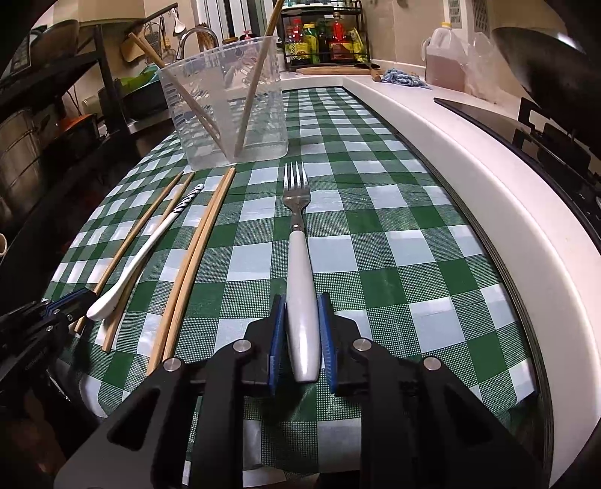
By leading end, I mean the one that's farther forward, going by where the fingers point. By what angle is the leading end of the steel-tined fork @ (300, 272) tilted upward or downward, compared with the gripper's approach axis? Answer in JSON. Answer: {"direction": "up", "degrees": 29}
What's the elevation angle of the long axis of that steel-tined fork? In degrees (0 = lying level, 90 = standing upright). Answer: 3°
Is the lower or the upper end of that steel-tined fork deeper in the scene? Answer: the upper end
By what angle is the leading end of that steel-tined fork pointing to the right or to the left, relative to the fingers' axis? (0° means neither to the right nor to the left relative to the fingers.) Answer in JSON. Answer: {"direction": "left", "degrees": 3}
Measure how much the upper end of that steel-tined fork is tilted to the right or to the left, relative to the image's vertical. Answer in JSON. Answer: {"direction": "left", "degrees": 3}
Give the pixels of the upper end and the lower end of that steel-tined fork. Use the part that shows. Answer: (294, 162) and (305, 382)
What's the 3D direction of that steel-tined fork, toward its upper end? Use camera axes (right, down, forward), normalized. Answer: [-0.04, -0.69, 0.73]
